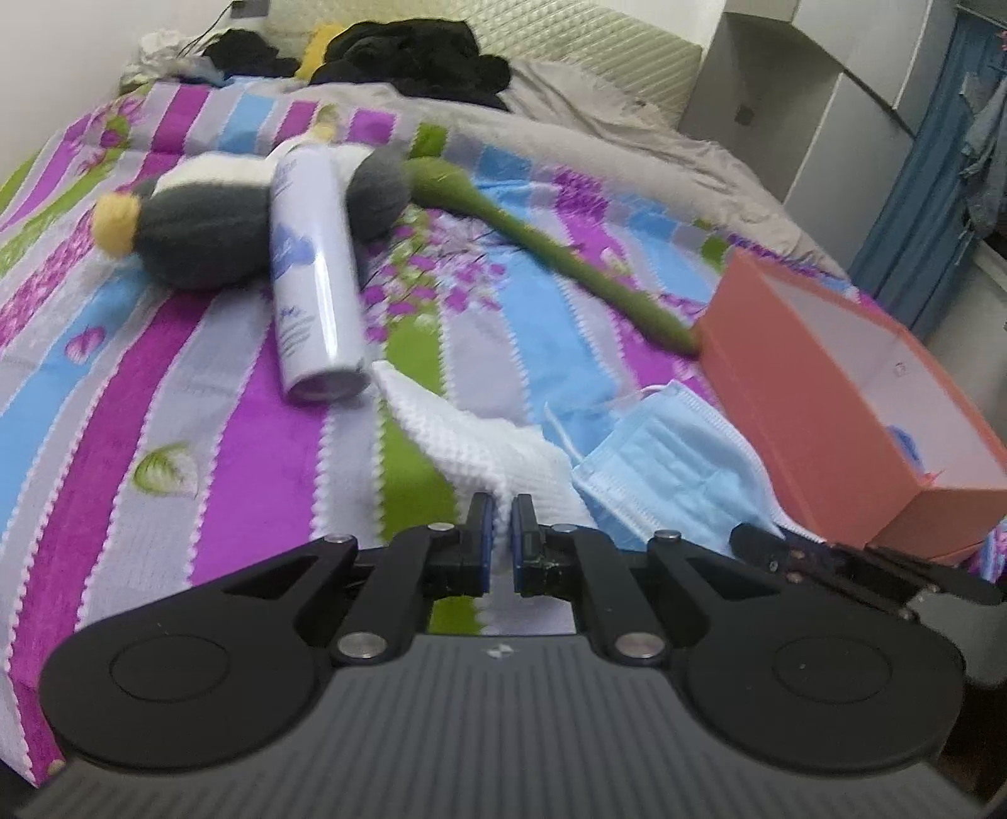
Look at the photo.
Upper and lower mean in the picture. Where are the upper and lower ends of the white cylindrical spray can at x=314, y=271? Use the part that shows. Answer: x=307, y=143 and x=330, y=400
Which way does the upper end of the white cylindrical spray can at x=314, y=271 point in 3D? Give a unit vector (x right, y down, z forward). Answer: (-0.27, -0.93, 0.26)
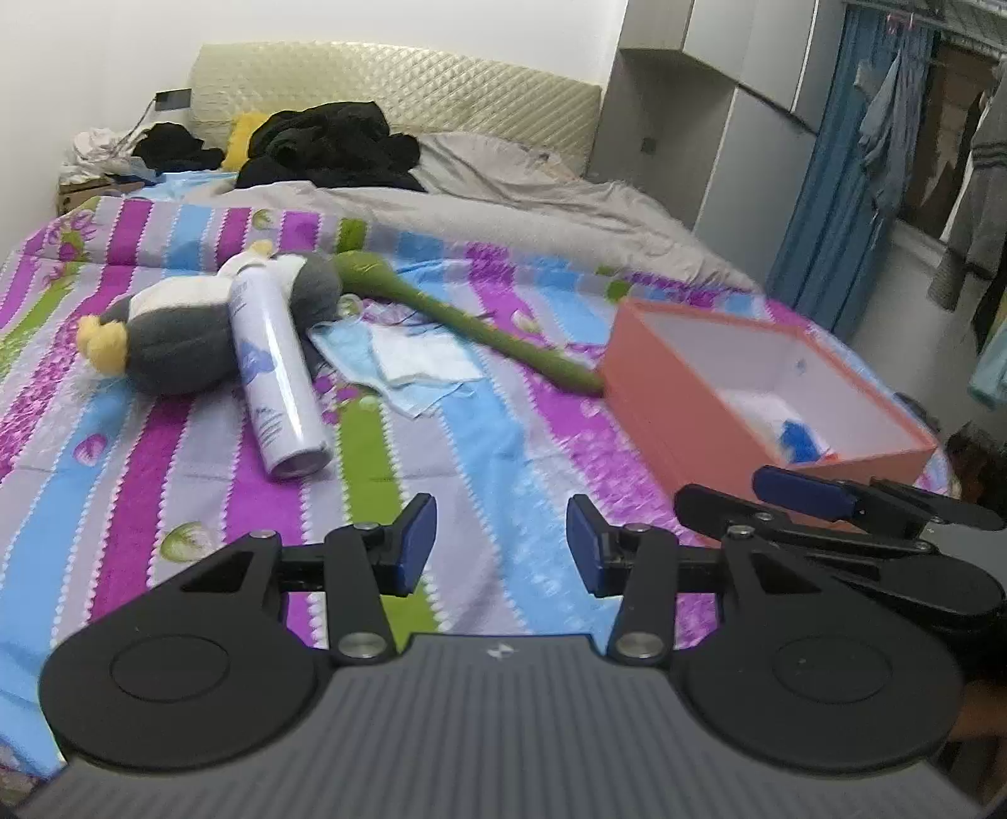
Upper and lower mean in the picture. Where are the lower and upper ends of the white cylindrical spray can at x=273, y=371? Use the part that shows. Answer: x=304, y=475 and x=250, y=266
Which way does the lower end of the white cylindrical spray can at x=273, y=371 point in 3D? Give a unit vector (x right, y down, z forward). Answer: (0.44, 0.84, -0.31)
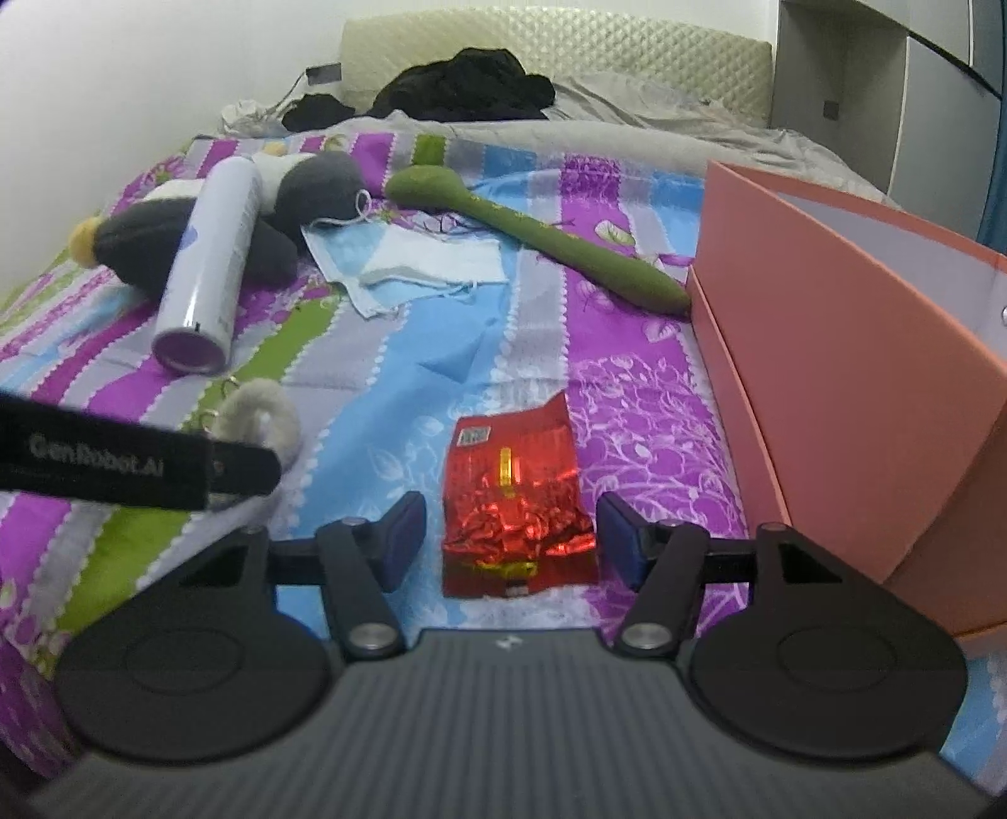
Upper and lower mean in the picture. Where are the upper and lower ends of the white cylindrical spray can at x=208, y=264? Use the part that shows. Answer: x=242, y=157 and x=185, y=373
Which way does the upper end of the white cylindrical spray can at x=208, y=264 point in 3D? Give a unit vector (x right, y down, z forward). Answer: (-0.20, -0.89, 0.41)
